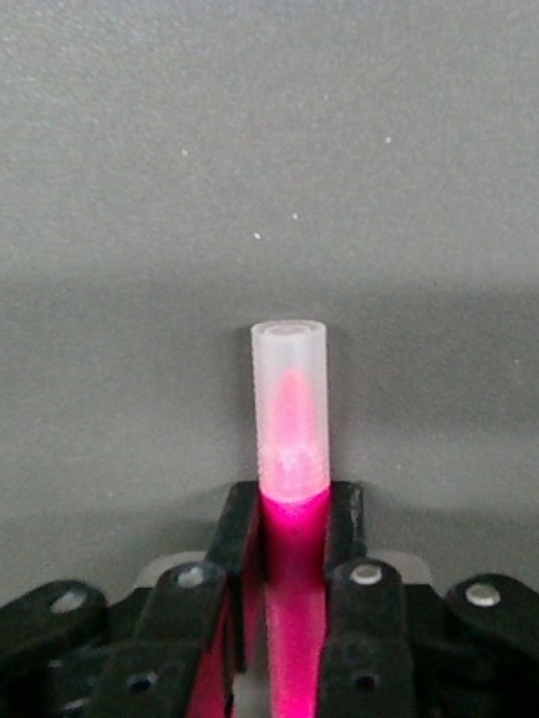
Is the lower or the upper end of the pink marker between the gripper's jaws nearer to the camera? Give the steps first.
Ends: upper 295,320; lower 294,717
Axis, lower to upper (right, down, forward): (0.00, -0.98, -0.22)
Result: the upper end

